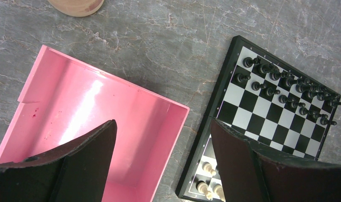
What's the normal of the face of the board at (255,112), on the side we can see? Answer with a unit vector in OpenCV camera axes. (0.30, 0.09, -0.95)
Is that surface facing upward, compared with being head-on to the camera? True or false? False
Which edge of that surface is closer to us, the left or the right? The left edge
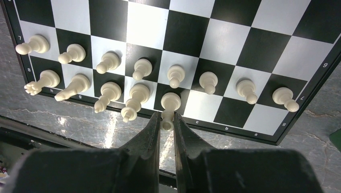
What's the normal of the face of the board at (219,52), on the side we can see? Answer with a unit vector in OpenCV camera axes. (-0.11, 0.51, -0.85)
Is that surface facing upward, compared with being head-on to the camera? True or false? False
